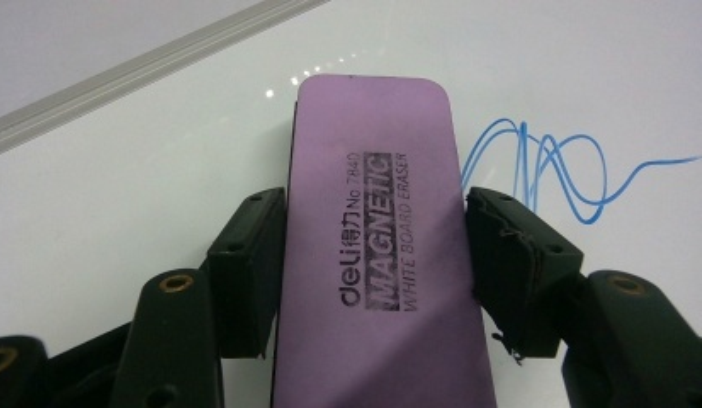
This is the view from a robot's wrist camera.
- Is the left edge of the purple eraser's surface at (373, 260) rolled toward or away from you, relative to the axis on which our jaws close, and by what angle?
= toward me by 2°
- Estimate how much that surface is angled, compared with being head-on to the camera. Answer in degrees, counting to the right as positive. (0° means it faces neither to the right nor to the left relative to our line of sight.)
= 6
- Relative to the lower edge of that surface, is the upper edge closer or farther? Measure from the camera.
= farther
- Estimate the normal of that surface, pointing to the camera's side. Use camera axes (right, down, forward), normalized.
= (0.05, -0.44, -0.90)
